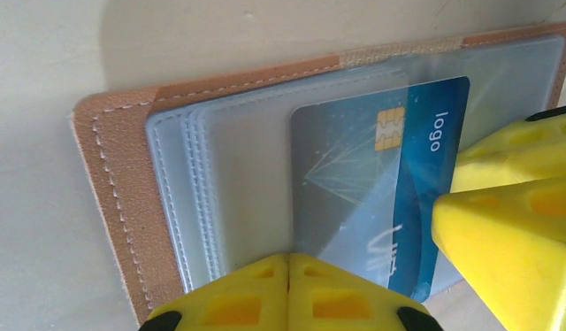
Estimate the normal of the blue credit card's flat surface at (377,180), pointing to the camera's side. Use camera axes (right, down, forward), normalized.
x=0.41, y=0.39, z=-0.83
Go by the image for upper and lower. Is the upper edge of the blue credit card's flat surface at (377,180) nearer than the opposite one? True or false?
True.
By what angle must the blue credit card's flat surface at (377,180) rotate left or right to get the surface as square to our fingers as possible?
Turn it 25 degrees left.
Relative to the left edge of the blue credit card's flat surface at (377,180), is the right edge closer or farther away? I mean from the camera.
Farther away.
